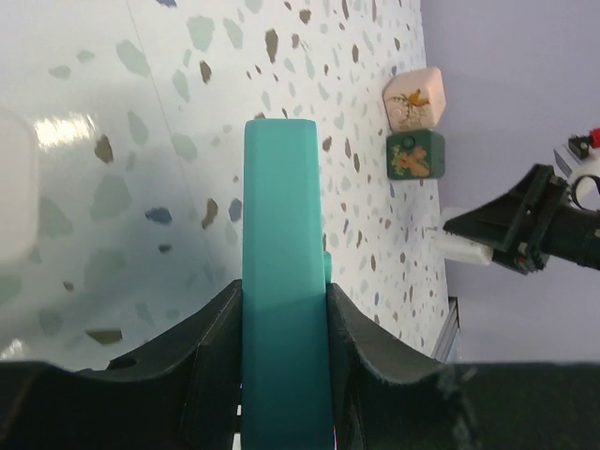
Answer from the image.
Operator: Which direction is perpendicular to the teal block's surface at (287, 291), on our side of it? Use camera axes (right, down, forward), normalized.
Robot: x=0.05, y=-0.31, z=-0.95
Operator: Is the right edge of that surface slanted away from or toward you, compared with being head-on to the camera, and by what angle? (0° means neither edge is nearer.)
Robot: away by 1 degree
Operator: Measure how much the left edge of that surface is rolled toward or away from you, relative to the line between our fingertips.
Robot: toward by 3 degrees
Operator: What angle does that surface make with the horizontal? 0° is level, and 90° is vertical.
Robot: 54 degrees
